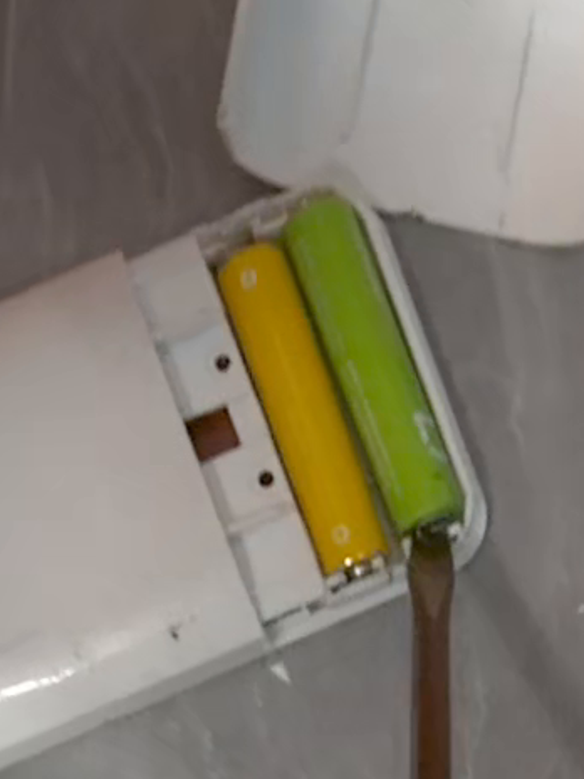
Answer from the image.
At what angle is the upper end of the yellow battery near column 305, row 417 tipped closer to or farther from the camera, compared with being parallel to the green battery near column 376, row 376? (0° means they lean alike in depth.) 0 deg
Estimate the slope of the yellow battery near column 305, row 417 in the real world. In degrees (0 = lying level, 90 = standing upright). 2 deg
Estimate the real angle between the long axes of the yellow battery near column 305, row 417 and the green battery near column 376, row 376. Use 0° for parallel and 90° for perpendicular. 1 deg
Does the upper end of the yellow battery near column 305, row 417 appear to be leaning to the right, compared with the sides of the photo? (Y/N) N
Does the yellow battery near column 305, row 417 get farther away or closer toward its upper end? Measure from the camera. farther away
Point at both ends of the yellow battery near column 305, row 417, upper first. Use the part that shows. column 245, row 247 and column 360, row 571
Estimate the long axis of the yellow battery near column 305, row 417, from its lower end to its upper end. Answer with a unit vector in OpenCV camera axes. (-0.33, -0.86, 0.38)
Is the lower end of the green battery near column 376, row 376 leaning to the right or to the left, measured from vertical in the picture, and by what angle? right by 20 deg
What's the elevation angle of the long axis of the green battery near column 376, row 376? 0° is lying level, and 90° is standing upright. 1 deg
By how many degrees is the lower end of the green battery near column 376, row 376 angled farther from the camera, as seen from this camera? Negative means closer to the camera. -22
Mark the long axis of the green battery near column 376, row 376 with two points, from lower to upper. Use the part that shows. column 434, row 536 and column 311, row 197
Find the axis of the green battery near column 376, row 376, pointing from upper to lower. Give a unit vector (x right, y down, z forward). (0.34, 0.86, -0.38)
